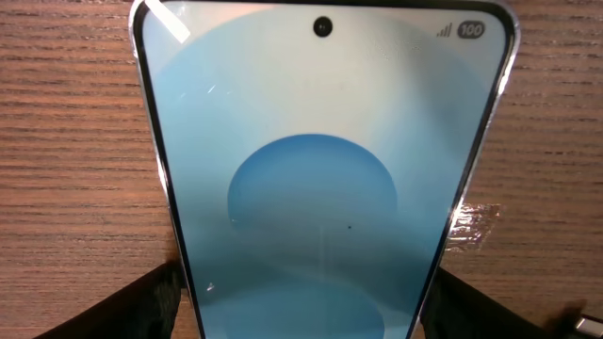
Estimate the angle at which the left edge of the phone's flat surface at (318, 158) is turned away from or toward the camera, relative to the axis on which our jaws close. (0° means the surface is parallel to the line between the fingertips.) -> toward by 1°
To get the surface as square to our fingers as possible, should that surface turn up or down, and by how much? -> turn it up by 1°
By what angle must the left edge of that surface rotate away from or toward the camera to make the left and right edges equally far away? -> turn it away from the camera by 4°
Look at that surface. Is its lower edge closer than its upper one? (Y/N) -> N
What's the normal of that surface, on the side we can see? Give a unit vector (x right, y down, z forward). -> x=0.01, y=0.45, z=-0.90
